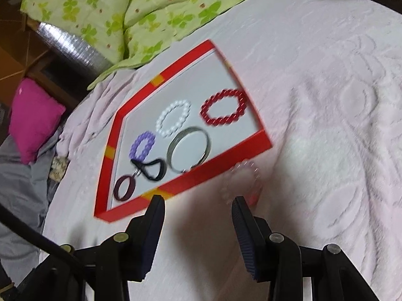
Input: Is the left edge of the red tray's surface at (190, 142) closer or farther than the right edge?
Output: farther
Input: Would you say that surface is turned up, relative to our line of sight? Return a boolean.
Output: true
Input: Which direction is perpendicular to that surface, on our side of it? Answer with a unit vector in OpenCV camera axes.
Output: x=-0.55, y=-0.49, z=-0.67
